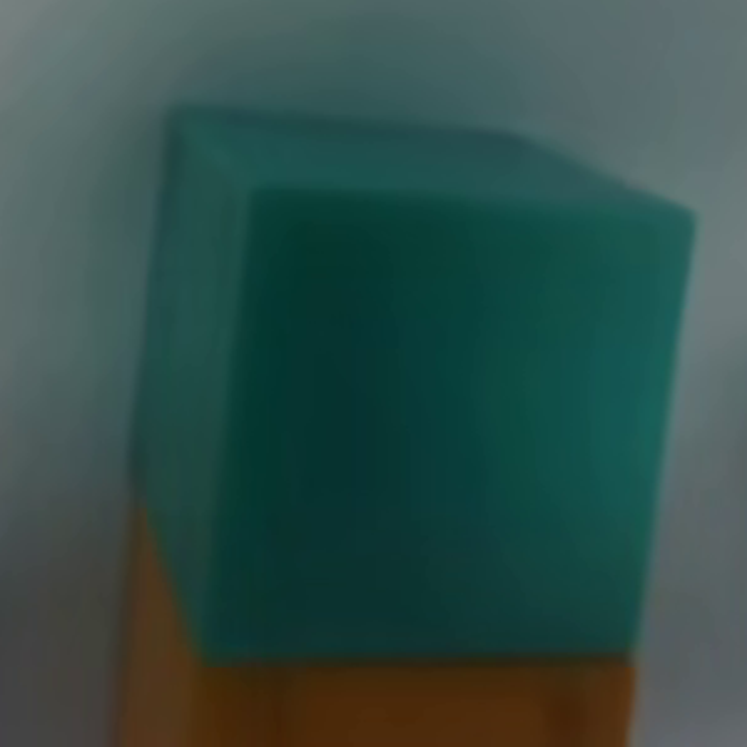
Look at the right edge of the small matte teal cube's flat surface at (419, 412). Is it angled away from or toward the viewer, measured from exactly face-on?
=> Away
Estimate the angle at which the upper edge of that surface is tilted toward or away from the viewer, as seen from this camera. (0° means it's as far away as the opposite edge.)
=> 19 degrees toward
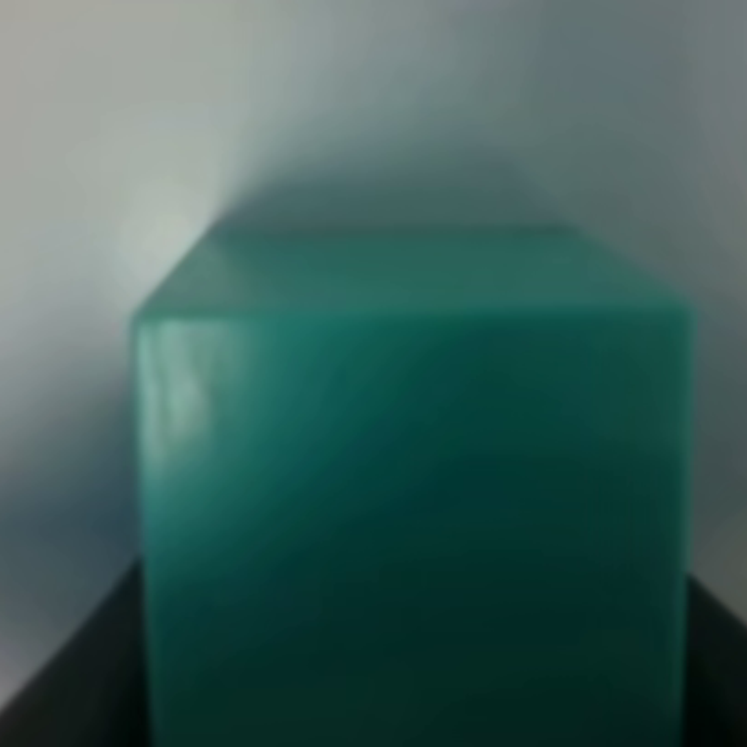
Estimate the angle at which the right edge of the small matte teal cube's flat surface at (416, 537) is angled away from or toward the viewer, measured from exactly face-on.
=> 5 degrees away
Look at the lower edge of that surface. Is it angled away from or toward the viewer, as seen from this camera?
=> Away
